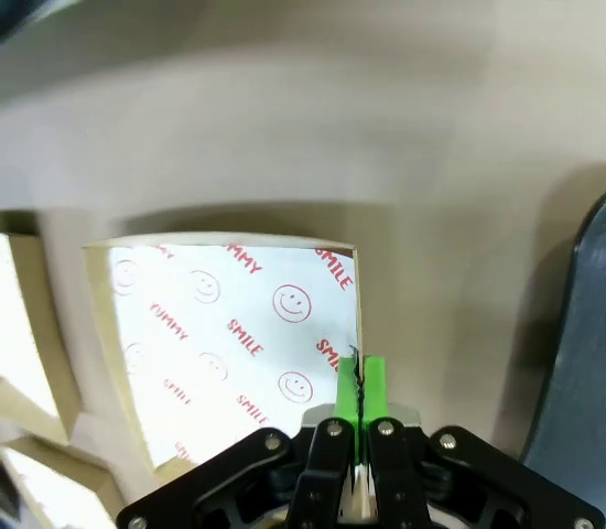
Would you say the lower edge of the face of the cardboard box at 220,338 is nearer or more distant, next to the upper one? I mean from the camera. More distant
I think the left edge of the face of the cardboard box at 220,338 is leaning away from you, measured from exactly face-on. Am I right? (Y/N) Y
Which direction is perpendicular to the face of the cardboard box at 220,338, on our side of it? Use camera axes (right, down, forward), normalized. [-0.28, 0.27, -0.92]
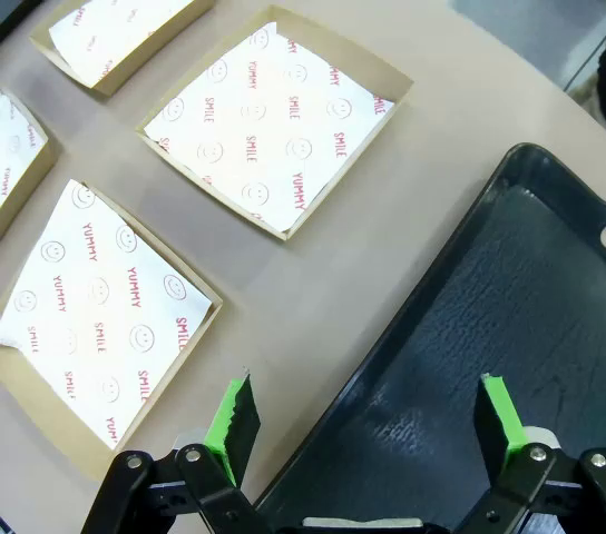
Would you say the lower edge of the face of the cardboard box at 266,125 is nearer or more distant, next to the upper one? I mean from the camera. Nearer
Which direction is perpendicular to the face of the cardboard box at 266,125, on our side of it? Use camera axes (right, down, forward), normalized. [0.00, -0.18, -0.98]
